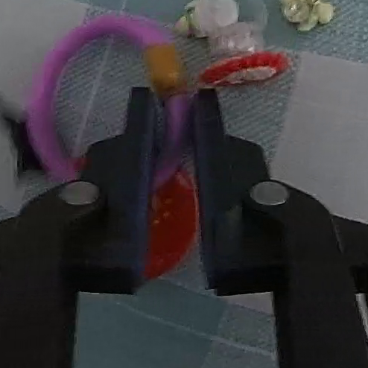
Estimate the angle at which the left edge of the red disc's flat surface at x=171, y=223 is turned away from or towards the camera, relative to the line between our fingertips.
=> 7° away
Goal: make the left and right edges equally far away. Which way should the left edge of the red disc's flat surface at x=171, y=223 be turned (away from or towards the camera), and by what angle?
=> turn it 8° towards the camera
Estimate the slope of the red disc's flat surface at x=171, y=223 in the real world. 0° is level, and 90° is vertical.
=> 8°
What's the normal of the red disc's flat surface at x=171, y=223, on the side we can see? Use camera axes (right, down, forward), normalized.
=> (-0.11, 0.07, -0.99)
